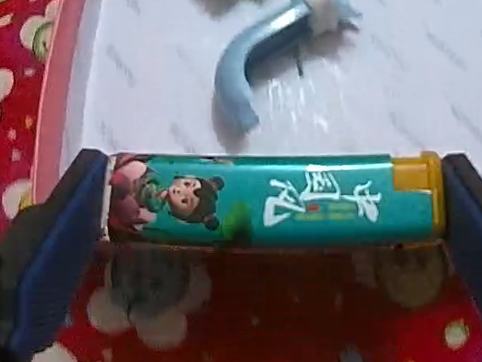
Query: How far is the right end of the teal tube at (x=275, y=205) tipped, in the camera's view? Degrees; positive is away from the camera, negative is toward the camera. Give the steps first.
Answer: Ends: right (x=445, y=200); left (x=105, y=196)
Axis, left to right (right, down, forward): (1.00, 0.02, -0.09)
Result: -1
